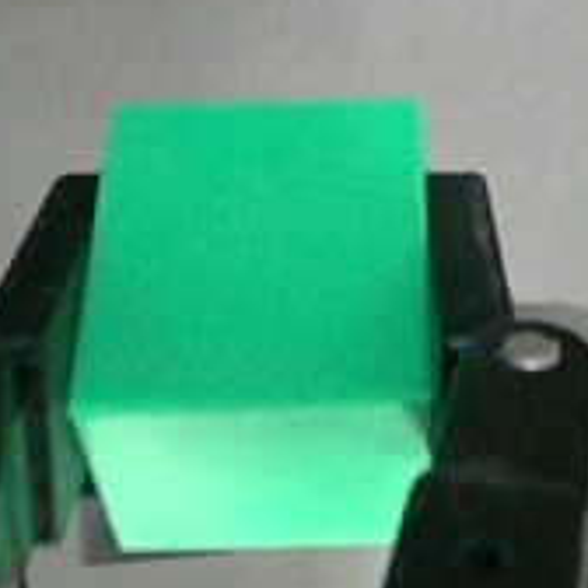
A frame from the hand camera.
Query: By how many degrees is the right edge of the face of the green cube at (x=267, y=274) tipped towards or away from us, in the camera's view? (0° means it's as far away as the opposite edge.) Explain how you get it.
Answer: Normal (right, down, forward): x=-0.03, y=-0.50, z=-0.87
Result: towards us by 3°
